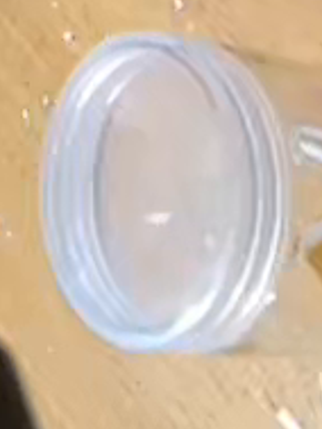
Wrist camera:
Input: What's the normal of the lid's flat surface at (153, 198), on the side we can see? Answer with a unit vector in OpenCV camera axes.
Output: [-0.58, -0.06, -0.81]
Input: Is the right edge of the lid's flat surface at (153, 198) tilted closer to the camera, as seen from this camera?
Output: yes
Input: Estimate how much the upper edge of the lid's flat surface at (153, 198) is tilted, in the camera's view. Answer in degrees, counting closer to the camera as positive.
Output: -4
